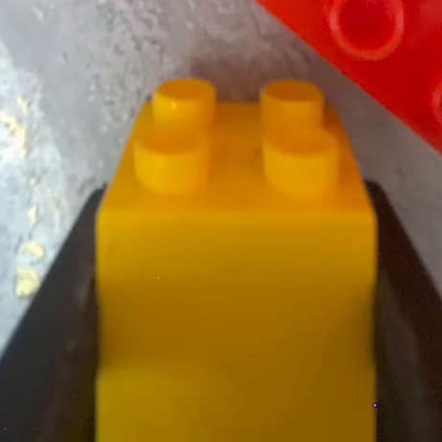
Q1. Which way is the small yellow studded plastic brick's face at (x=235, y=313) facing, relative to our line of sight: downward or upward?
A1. Down.

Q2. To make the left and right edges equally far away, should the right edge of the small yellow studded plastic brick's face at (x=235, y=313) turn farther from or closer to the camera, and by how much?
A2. Turn it 2 degrees farther from the camera.

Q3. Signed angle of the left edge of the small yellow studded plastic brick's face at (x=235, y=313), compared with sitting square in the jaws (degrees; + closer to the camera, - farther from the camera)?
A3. -2

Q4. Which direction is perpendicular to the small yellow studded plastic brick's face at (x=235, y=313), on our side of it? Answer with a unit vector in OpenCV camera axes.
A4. (-0.04, 0.45, -0.89)

